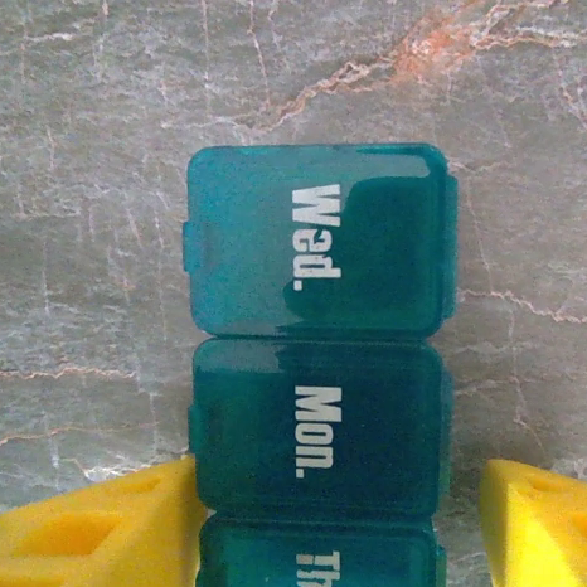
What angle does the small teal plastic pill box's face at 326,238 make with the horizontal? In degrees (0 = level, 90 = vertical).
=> 2°
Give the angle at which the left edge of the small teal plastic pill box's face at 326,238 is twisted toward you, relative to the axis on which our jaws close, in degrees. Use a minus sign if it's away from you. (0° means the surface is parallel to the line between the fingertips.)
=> -4
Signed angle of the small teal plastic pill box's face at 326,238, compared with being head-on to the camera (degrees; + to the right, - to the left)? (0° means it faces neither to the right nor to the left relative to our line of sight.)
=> -6
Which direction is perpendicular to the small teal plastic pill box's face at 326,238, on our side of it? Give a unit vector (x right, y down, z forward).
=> [-0.17, 0.13, -0.98]
